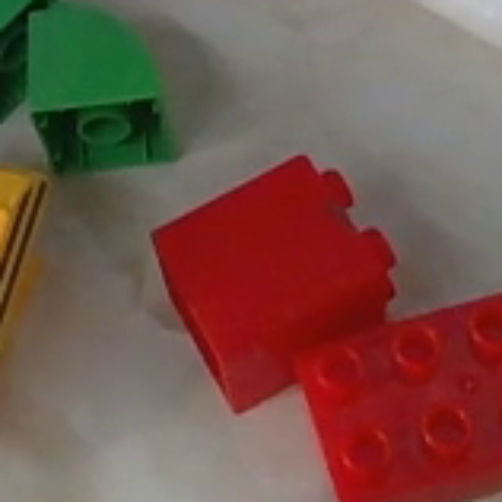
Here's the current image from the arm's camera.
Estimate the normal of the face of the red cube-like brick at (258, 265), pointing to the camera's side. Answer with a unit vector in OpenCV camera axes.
x=-0.07, y=-0.41, z=-0.91
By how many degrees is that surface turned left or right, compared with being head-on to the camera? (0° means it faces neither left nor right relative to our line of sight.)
4° left
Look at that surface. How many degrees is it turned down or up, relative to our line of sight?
24° up
